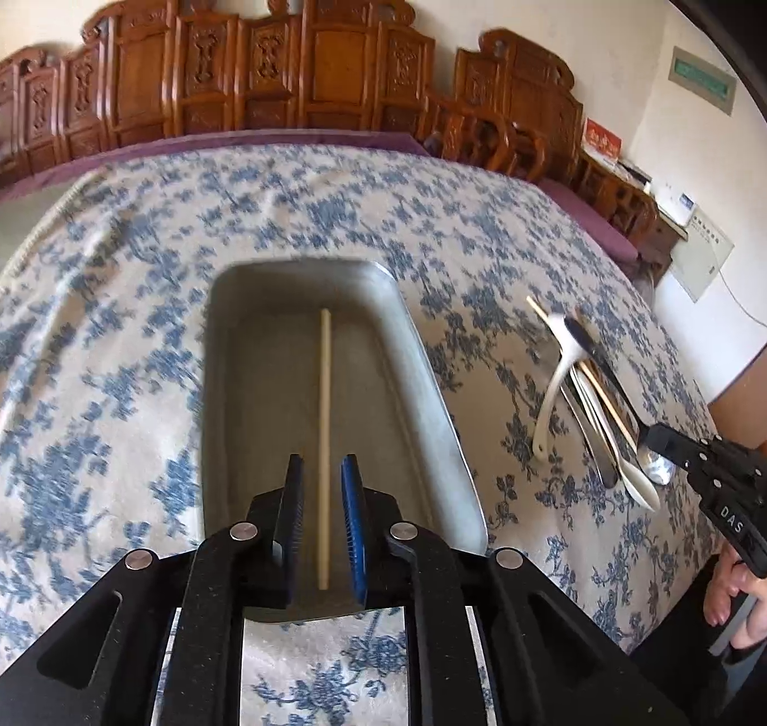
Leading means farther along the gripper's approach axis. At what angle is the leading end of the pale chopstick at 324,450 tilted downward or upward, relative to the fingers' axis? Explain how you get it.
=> Ends: upper 326,309; lower 323,590
Axis, lower to upper (right, down, forward): (-0.09, -0.80, 0.59)
Fingers: (-0.18, -0.22, 0.96)
Result: 41 degrees up
